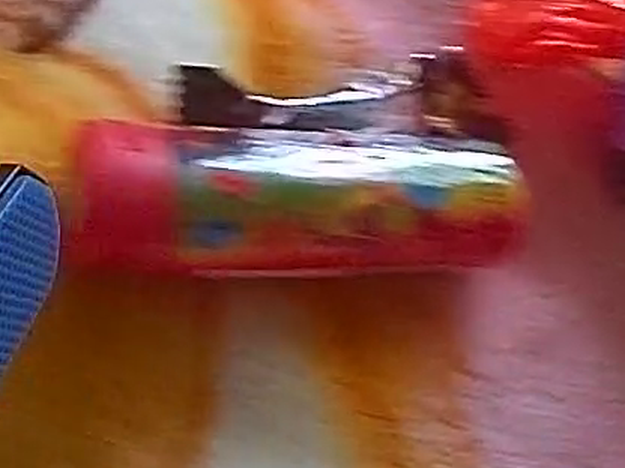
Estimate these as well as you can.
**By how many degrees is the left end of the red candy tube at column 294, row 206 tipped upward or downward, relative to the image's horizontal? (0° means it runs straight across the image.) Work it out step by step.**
Ends: left column 63, row 194; right column 526, row 205
Result: 1 deg upward

